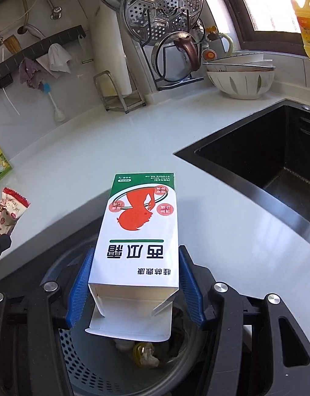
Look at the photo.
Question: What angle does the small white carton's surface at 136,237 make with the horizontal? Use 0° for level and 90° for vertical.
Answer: 13 degrees

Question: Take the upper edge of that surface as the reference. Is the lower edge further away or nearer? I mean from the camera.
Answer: nearer

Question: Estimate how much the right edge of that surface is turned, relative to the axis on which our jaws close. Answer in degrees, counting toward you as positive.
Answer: 8

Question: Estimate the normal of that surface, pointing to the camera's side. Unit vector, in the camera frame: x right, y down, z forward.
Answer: x=-0.05, y=-0.68, z=-0.73

